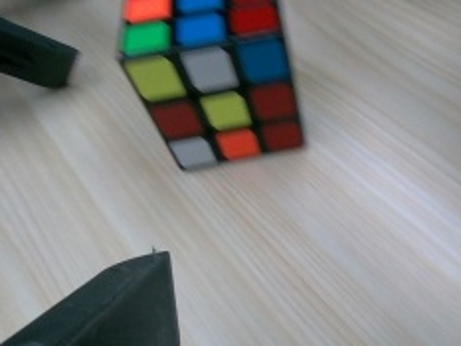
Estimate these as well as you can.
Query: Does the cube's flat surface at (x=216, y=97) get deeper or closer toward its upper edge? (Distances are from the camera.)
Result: Closer.
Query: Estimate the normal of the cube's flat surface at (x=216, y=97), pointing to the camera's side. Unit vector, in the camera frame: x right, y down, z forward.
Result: [0.06, 0.73, -0.68]
